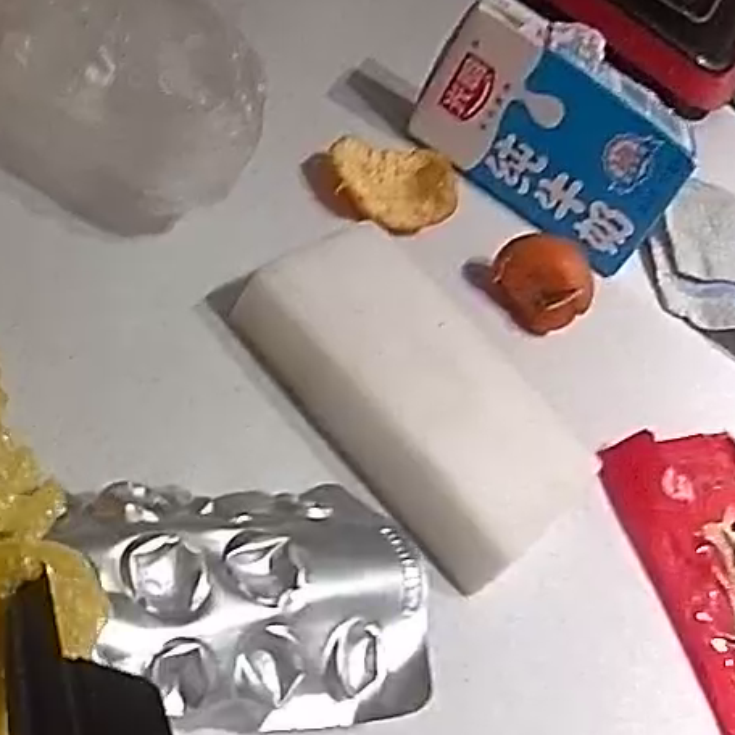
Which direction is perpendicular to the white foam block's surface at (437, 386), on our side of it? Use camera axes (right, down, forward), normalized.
(0.49, -0.61, -0.62)
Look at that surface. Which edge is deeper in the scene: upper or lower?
upper
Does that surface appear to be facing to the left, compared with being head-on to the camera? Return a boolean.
false
